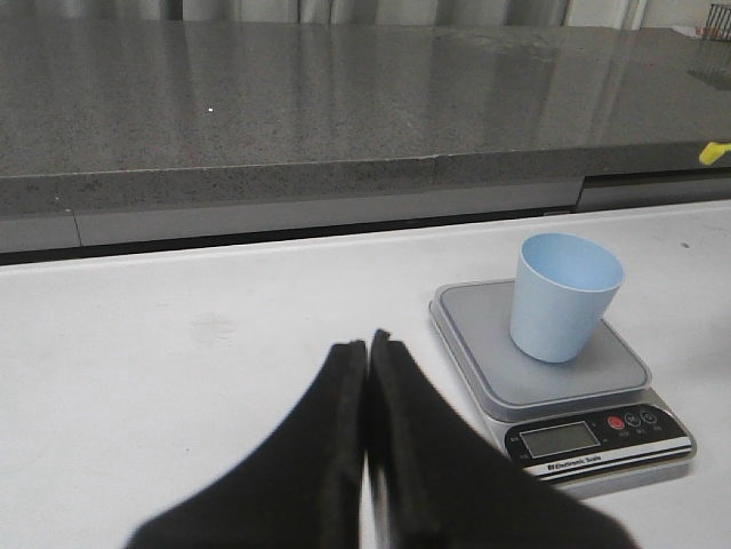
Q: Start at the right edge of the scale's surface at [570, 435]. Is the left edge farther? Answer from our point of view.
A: no
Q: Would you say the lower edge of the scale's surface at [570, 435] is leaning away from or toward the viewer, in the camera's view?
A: toward
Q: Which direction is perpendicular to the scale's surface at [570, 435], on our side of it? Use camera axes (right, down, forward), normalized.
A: x=0.09, y=-0.72, z=-0.69
